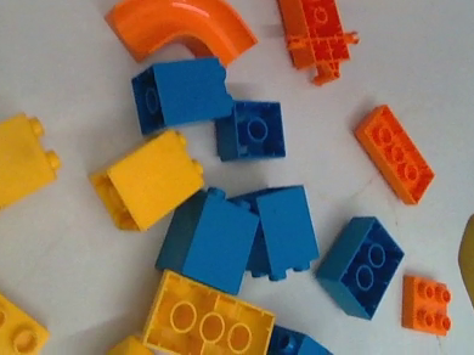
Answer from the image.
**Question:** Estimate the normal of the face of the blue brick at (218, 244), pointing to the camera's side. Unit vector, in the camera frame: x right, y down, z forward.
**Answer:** x=0.51, y=-0.05, z=-0.86

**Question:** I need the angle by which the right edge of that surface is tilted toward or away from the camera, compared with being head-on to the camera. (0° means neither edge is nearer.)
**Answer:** 29 deg away

